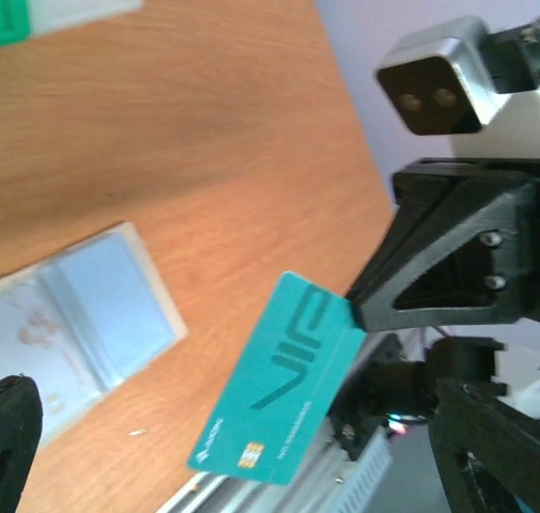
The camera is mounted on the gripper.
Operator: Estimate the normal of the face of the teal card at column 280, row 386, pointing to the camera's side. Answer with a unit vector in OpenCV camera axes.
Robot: (0.48, 0.21, -0.85)
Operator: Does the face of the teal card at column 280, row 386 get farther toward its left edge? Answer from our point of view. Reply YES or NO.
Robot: NO
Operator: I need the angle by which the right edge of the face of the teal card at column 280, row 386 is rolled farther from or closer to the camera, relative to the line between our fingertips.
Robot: farther from the camera by 24 degrees
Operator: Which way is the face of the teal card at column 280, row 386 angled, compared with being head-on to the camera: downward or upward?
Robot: downward
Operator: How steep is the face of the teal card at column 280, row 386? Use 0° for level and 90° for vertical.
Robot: 33 degrees
